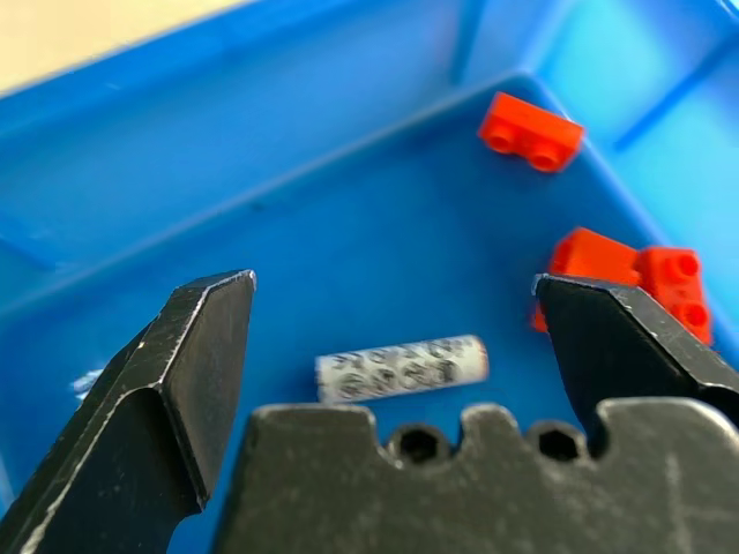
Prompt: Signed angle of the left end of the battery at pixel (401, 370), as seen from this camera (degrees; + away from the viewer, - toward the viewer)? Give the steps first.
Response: Ends: left (317, 385); right (487, 355)
Axis, right to left (right, down, forward): [-0.99, 0.16, -0.05]
Result: -5

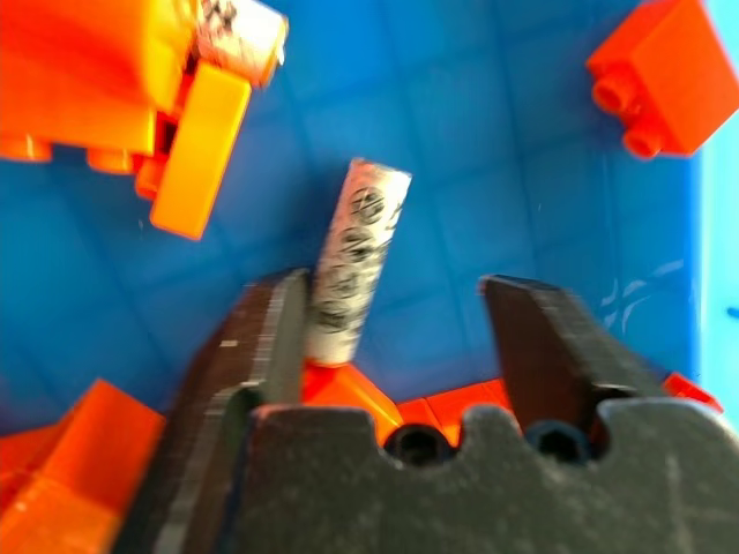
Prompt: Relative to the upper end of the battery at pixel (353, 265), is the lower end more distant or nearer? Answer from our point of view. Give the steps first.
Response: Ends: lower (322, 365); upper (383, 166)
Axis, upper to lower (right, down, forward): [-0.28, 0.88, 0.38]
Result: more distant

